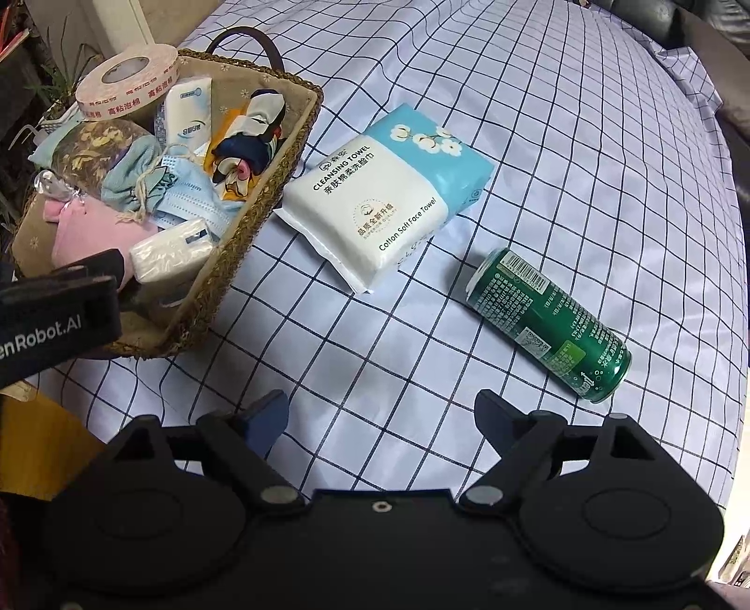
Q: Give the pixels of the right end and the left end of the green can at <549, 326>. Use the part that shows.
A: <618, 387> and <477, 268>
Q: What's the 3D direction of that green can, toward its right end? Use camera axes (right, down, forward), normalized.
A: [0.73, 0.62, -0.29]
